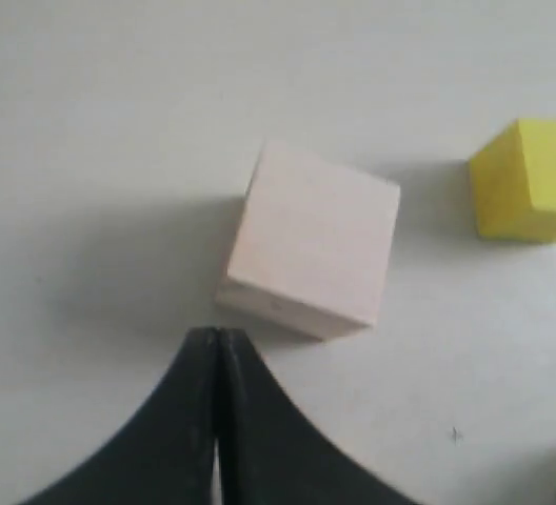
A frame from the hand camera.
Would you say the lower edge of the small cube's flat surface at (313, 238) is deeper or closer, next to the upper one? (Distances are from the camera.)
Closer.
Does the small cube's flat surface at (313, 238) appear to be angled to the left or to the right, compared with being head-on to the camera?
Right.
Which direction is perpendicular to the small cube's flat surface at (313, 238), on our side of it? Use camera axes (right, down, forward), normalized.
(0.19, -0.25, -0.95)
